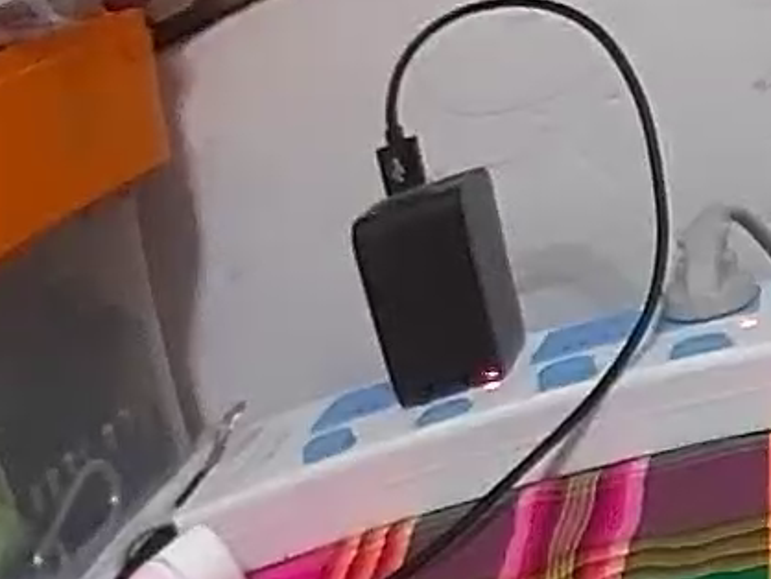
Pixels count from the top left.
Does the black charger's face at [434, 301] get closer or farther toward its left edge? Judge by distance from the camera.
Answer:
Farther
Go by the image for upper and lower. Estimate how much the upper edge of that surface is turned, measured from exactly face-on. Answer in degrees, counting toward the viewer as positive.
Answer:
16
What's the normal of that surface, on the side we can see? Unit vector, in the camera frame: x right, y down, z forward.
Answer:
(-0.22, 0.27, -0.94)
